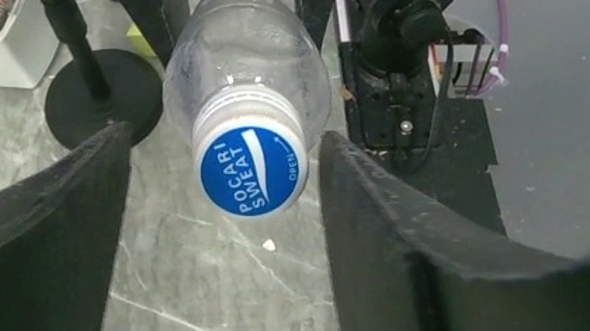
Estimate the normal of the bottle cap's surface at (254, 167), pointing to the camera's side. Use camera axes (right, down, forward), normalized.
(0.09, 0.46, -0.88)
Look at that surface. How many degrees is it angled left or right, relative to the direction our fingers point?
Right by 1°
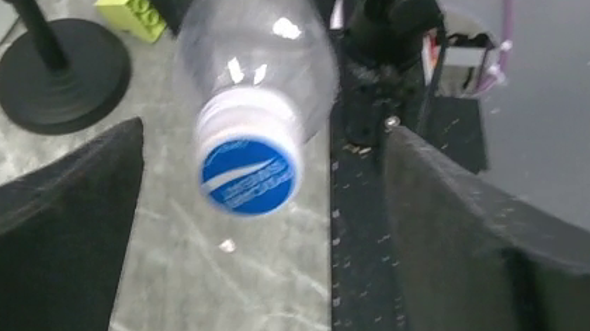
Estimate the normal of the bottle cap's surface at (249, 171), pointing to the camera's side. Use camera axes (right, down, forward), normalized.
(0.02, 0.59, -0.81)
